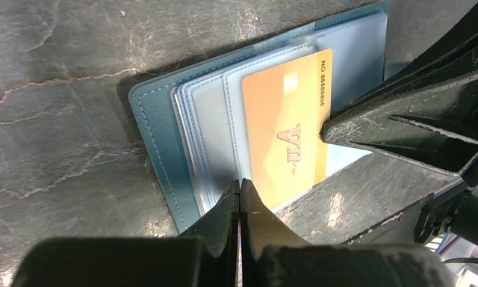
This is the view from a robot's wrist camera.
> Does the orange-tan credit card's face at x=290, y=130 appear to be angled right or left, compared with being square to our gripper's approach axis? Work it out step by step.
Normal (right, down, forward): (0.53, 0.37, -0.77)
Fingers: (0.01, -0.75, 0.67)
Result: right
